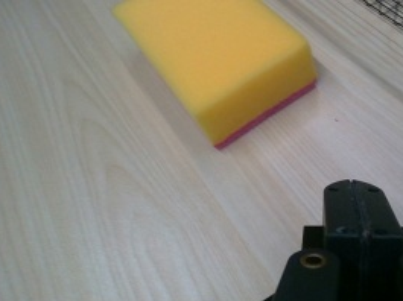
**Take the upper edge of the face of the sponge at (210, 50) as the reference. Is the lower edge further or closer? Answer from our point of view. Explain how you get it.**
Normal (right, down, forward): x=-0.40, y=-0.50, z=-0.77
Result: Closer.

